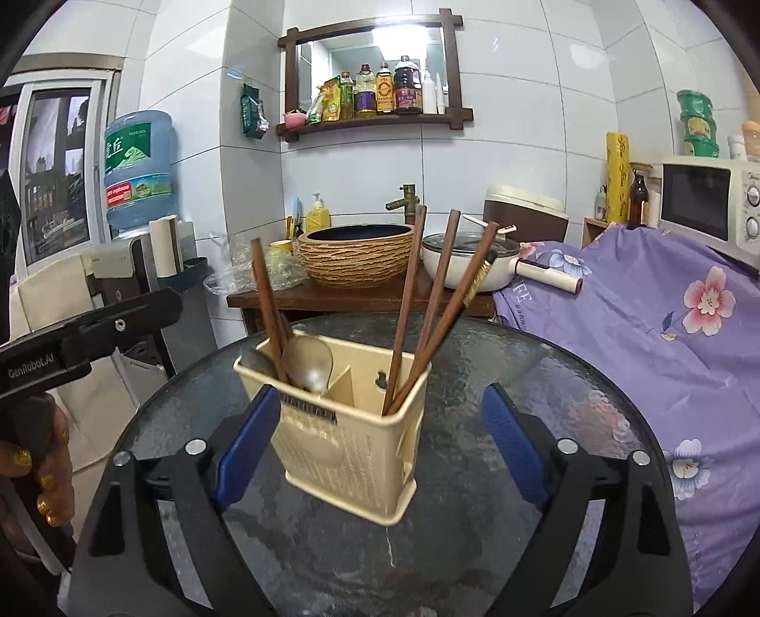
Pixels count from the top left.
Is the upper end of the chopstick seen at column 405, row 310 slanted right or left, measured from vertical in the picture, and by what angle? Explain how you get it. Ends: upper column 422, row 205; lower column 385, row 414
Result: 10 deg right
